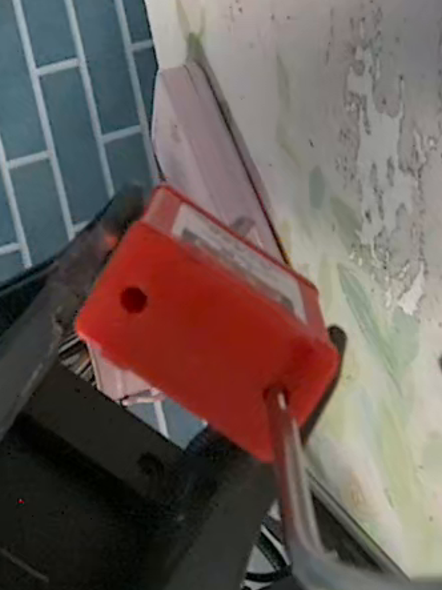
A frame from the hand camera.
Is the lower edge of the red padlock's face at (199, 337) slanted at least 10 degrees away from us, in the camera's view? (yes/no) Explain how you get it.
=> Normal (right, down, forward): x=-0.07, y=0.35, z=-0.94
Result: Yes
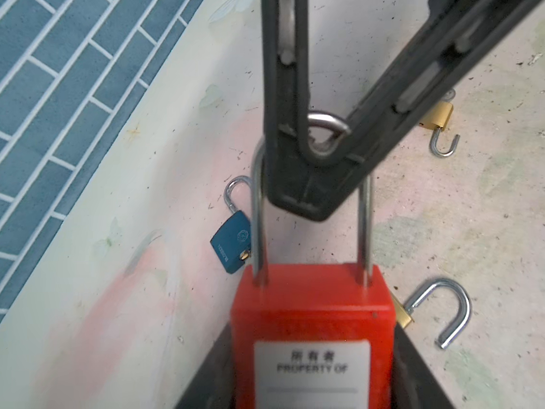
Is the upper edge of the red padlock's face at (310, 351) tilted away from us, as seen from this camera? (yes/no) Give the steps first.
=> Normal (right, down, forward): x=-0.11, y=0.24, z=-0.97
Result: No
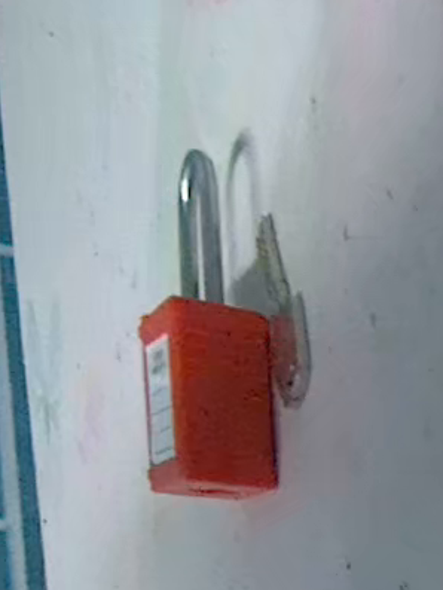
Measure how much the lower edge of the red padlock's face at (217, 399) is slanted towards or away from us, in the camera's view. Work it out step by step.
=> Normal (right, down, forward): x=0.16, y=-0.20, z=-0.97
Result: 8 degrees towards us
